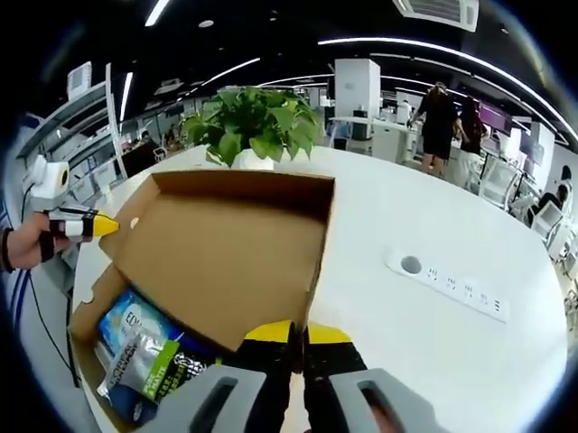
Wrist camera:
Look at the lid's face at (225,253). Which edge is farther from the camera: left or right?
the left edge
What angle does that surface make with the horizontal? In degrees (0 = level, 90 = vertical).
18°
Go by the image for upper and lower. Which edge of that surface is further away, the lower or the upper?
the upper edge
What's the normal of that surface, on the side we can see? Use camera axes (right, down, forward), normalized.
x=-0.15, y=-0.63, z=-0.76
